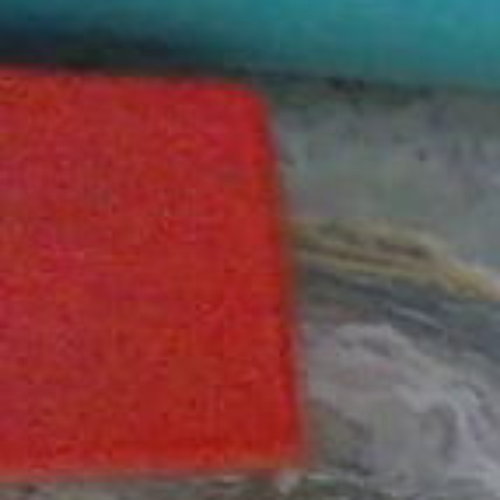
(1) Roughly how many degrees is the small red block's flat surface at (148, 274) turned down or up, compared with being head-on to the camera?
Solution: Up by 8 degrees.
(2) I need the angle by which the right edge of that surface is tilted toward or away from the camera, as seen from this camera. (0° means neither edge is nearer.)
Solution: Toward by 5 degrees.
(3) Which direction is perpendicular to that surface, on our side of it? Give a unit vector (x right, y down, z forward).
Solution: [-0.04, -0.16, -0.99]
